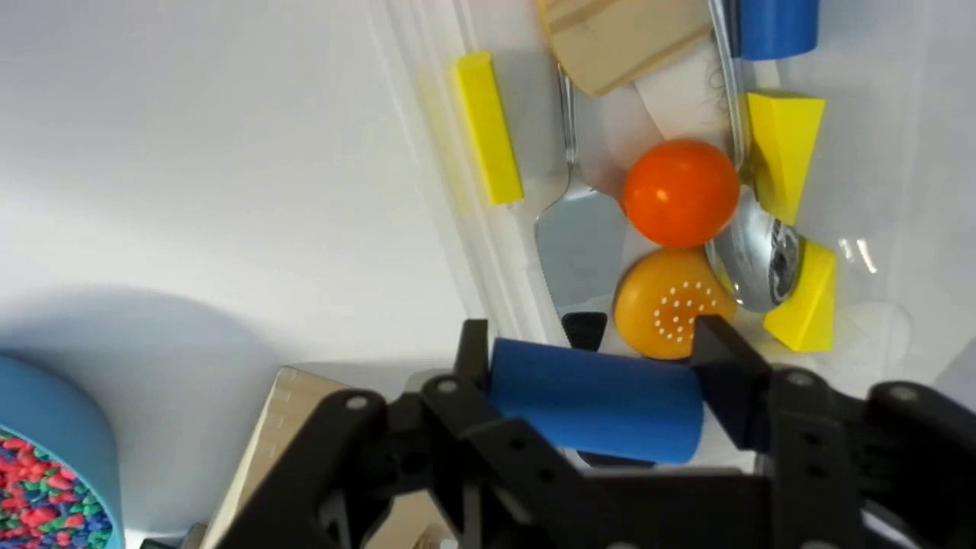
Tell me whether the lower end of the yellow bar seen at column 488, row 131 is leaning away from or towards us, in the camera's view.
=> Away from us
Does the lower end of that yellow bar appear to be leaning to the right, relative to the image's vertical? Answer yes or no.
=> Yes
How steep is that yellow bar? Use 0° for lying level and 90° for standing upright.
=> 1 degree
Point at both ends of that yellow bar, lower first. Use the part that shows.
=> column 507, row 203 and column 467, row 55
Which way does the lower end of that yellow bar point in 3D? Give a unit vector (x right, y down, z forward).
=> x=0.26, y=0.83, z=0.49
